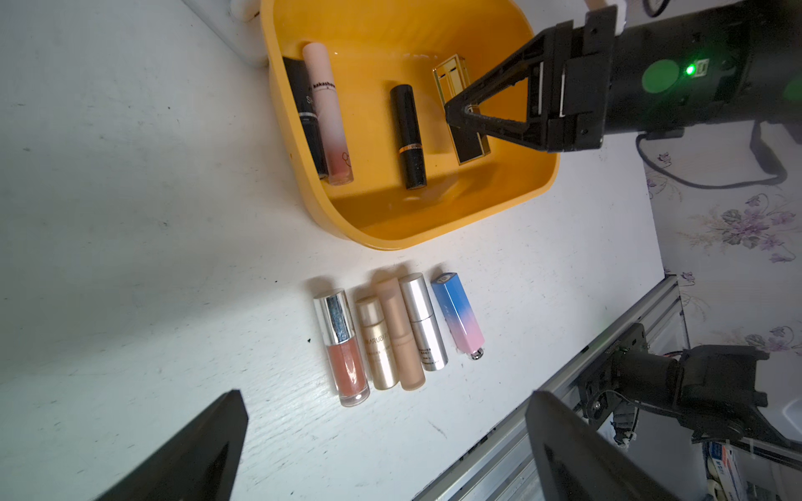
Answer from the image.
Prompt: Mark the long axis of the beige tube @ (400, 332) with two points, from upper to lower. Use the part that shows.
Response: (385, 280) and (415, 389)

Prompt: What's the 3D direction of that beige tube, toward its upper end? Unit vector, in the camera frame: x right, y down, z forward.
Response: (-0.28, -0.96, -0.04)

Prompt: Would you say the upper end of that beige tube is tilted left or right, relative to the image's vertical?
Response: Left

